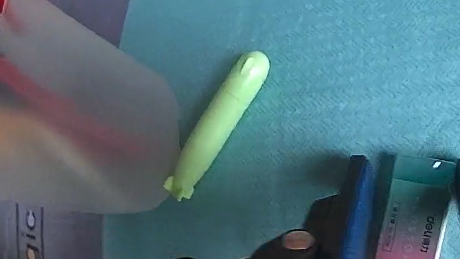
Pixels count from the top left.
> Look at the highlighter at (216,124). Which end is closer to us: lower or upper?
the upper end
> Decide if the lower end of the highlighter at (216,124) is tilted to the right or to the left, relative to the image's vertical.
to the left
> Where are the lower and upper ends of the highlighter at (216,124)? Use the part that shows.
(172,196) and (263,54)
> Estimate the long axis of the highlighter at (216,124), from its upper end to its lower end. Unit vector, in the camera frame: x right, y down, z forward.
x=-0.55, y=0.81, z=0.20
